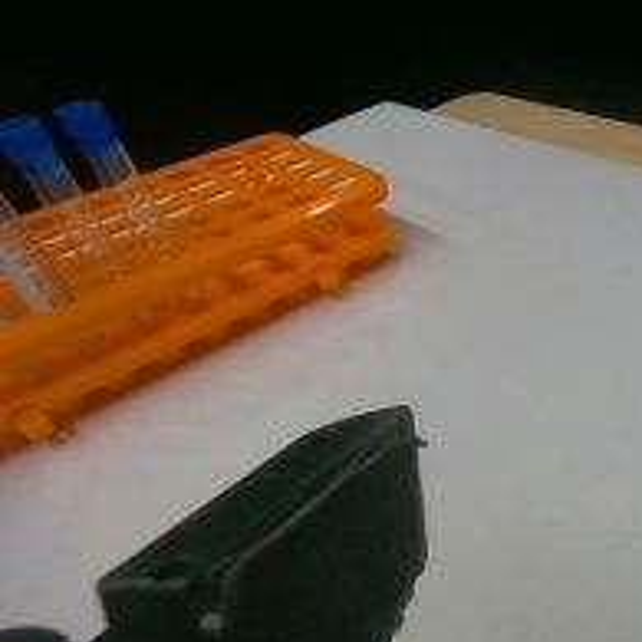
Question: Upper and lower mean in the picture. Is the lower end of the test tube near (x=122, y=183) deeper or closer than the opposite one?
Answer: deeper

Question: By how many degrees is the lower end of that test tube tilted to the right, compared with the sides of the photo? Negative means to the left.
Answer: 30

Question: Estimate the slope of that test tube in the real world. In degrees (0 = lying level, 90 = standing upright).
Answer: 82 degrees

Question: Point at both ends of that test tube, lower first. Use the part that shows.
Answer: (x=165, y=256) and (x=74, y=101)

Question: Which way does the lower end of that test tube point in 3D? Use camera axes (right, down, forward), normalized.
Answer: [0.26, 0.75, 0.61]

